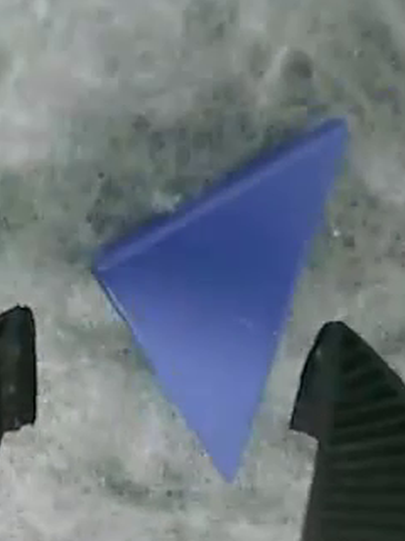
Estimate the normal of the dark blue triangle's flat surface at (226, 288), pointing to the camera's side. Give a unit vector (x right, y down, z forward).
x=0.09, y=0.30, z=-0.95
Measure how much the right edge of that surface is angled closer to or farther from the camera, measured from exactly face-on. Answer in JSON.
{"direction": "farther", "degrees": 7}
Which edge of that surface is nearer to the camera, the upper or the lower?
upper
